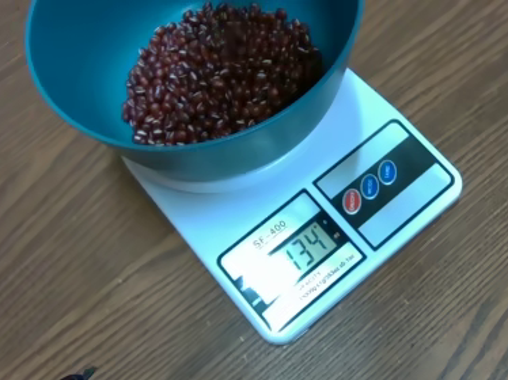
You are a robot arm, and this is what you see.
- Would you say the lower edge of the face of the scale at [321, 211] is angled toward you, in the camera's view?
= yes
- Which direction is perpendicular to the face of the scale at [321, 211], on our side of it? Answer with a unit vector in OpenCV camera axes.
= x=-0.14, y=-0.38, z=-0.91
